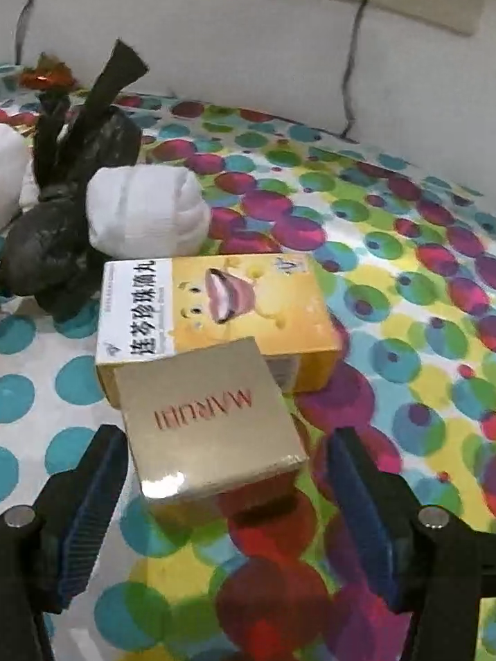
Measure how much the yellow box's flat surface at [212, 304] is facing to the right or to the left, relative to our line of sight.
1 degree right
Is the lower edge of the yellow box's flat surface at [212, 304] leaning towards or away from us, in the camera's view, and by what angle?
40 degrees towards
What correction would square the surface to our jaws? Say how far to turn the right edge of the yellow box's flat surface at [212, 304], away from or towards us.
turn it 2 degrees towards us
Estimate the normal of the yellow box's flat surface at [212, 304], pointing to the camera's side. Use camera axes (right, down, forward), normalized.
[0.08, -0.60, -0.80]
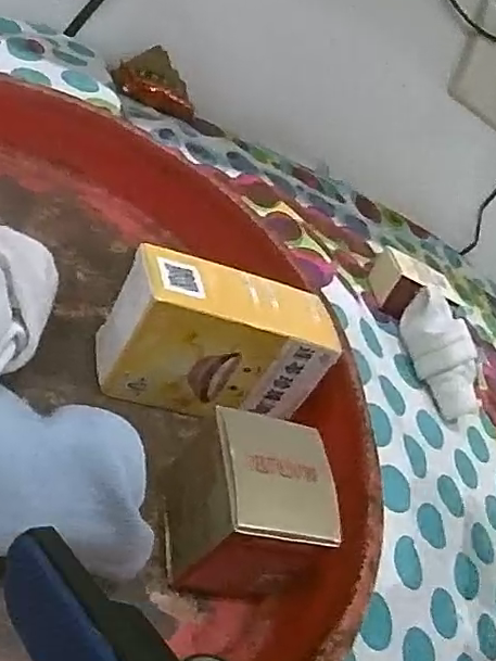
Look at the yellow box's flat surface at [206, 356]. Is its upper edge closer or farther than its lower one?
closer
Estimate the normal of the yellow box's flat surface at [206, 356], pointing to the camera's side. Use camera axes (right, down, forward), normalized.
[0.23, 0.70, -0.67]
